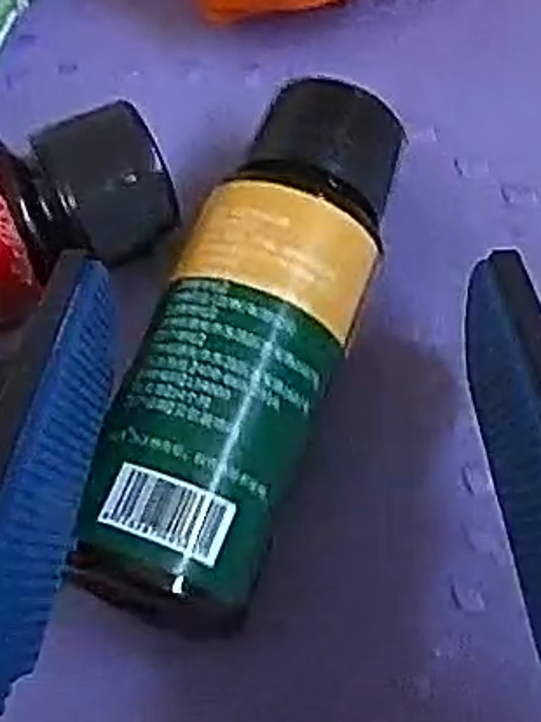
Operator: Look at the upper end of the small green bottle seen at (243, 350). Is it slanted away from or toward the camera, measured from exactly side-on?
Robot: away
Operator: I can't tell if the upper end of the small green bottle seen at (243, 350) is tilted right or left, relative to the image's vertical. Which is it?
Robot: right
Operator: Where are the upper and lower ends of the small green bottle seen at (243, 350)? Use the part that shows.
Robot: (352, 85) and (131, 611)
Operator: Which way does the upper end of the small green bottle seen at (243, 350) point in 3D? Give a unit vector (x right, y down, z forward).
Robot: [0.34, -0.85, 0.40]
